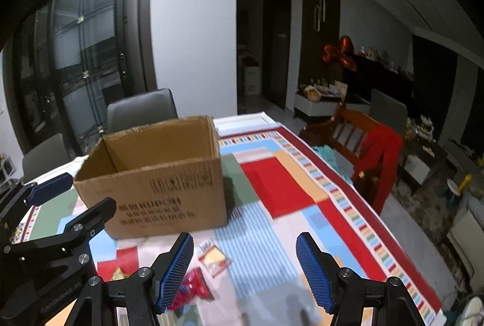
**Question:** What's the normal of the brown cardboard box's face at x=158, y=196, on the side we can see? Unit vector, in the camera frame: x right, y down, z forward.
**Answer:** [0.20, 0.59, -0.79]

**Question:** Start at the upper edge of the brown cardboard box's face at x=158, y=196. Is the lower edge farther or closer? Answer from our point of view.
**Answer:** farther

